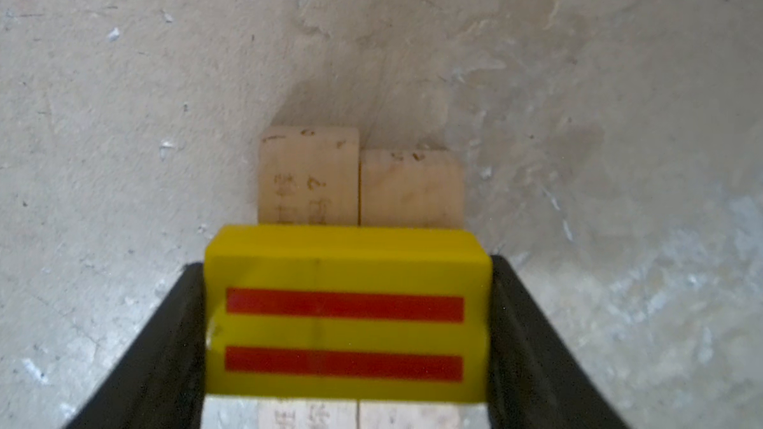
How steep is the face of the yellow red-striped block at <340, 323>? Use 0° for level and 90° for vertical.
6°.

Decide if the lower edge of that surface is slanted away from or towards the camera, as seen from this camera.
Away.

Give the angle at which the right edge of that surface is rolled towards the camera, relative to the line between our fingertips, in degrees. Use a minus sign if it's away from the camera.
1

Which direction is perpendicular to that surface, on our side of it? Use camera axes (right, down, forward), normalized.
x=0.10, y=0.26, z=-0.96

